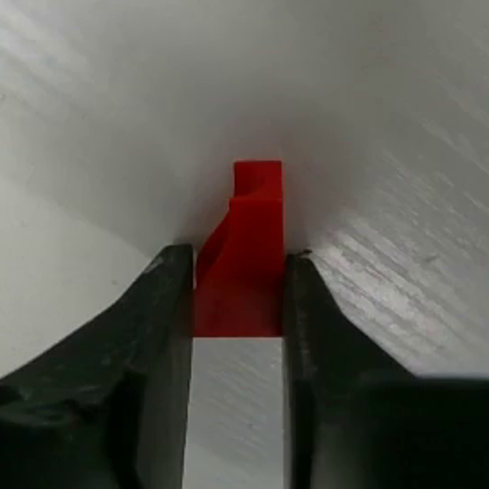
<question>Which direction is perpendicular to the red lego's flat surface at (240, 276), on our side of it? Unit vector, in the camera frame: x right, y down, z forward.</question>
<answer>x=-0.10, y=0.40, z=-0.91</answer>
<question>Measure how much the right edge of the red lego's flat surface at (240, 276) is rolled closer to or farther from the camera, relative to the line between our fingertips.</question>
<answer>4 deg closer</answer>
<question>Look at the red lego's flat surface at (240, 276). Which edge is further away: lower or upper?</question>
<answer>lower</answer>
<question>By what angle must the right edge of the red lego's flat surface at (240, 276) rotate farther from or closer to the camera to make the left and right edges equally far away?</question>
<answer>turn it 7 deg farther from the camera</answer>
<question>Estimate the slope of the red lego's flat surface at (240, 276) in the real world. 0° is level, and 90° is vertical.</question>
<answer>10 deg</answer>
